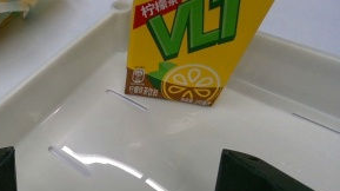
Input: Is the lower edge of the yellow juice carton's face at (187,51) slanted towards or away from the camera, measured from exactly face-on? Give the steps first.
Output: Normal (right, down, forward): x=-0.04, y=0.68, z=-0.73
Result: Away.
